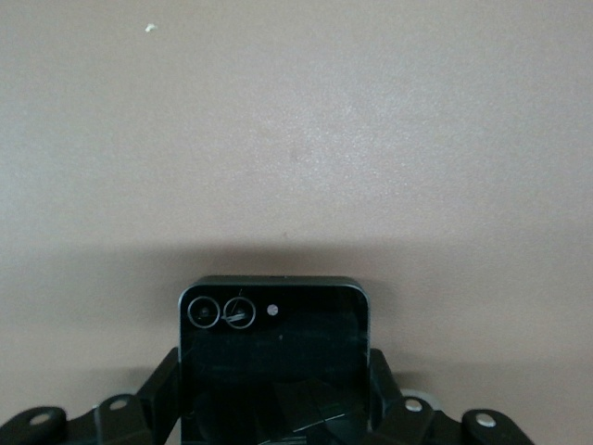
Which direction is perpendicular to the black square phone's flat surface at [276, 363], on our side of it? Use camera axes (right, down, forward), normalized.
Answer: [0.02, 0.01, -1.00]
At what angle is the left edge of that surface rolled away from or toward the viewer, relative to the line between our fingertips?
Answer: Toward the viewer by 2°
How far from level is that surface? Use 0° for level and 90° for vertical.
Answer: 2°
